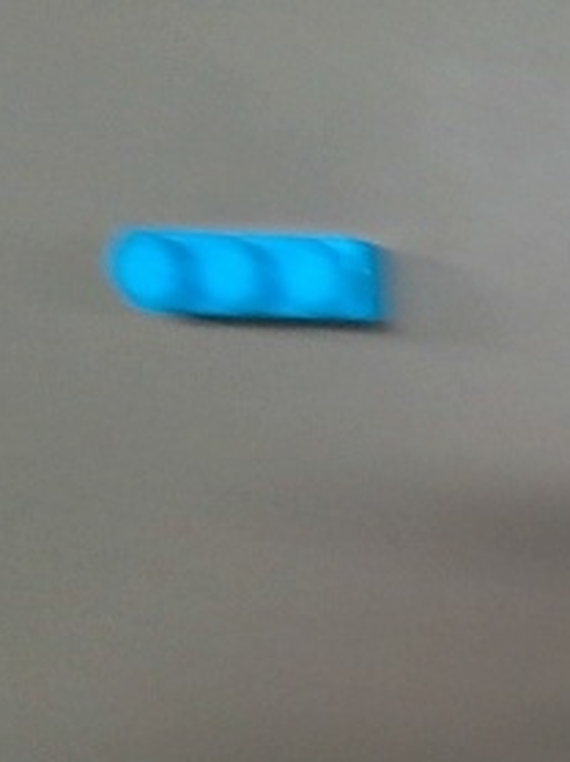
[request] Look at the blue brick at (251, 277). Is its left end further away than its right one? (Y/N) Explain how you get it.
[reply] Ends: left (106, 270); right (384, 284)
Axis, right to left (right, down, forward): (-0.96, 0.00, 0.28)
Result: Y
